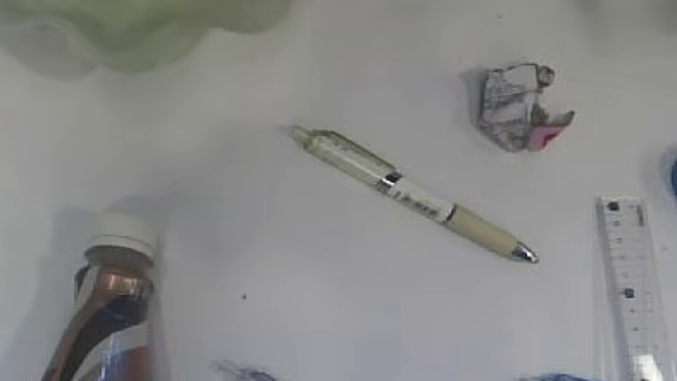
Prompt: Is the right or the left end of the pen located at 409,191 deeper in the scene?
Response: Right.

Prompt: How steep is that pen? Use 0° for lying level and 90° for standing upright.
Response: 2°.

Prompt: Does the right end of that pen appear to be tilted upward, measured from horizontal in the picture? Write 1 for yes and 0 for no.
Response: 0

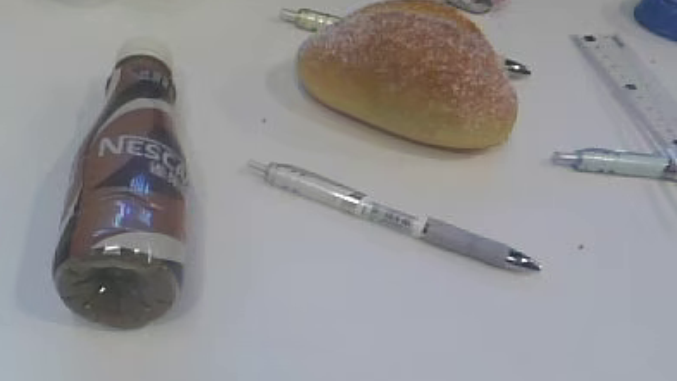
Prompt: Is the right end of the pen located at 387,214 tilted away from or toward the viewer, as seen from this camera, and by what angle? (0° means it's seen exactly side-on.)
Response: 2° toward.

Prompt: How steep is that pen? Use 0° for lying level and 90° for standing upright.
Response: 0°.

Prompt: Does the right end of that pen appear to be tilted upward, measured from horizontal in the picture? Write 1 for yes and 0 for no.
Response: 0

